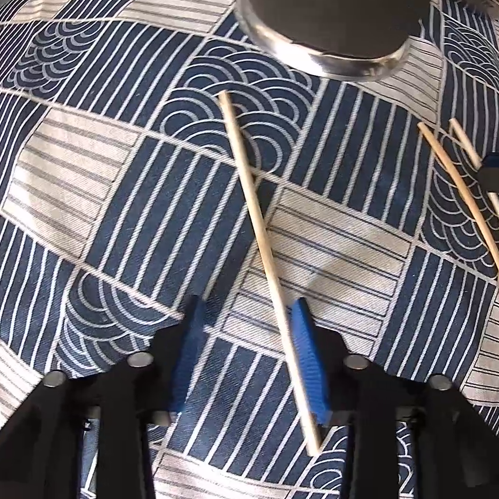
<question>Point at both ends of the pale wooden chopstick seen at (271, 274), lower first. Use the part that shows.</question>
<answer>(314, 456) and (223, 91)</answer>
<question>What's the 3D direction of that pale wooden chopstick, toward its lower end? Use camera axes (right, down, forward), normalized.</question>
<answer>[0.24, 0.97, -0.06]</answer>
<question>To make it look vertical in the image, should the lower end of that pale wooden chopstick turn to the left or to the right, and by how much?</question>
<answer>turn it 14° to the left</answer>
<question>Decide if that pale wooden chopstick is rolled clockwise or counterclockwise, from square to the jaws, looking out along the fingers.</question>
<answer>counterclockwise</answer>
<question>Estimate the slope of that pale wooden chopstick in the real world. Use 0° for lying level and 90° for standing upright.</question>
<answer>0°</answer>
